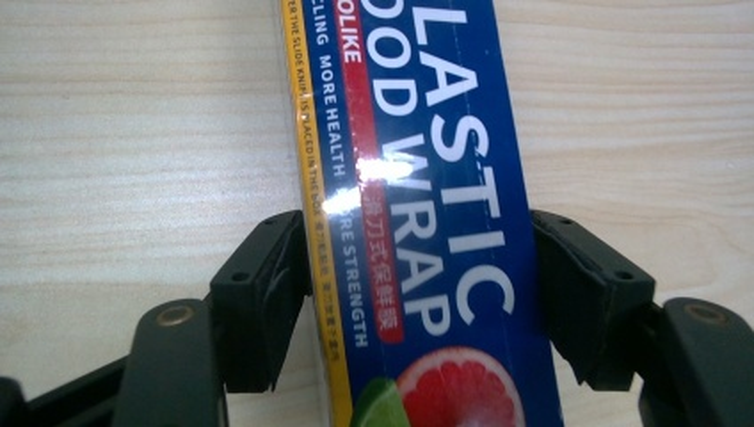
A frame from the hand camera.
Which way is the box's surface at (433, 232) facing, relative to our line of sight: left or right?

right

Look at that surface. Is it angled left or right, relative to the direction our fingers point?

right

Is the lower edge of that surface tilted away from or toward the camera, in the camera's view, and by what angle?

7° toward

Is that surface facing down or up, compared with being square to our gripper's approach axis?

up

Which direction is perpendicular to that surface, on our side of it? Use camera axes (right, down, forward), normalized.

x=0.23, y=-0.16, z=-0.96

